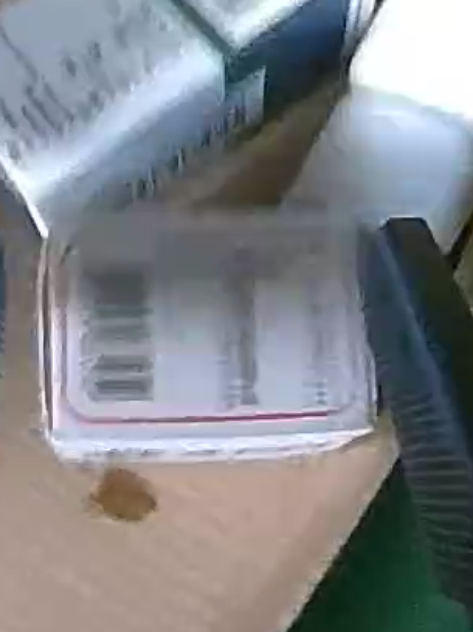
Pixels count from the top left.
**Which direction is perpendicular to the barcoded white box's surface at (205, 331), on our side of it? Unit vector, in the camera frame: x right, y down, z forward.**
[0.04, -0.29, -0.96]

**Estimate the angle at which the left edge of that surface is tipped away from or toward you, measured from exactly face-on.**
Toward by 1°.

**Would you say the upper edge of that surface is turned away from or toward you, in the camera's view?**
Away.

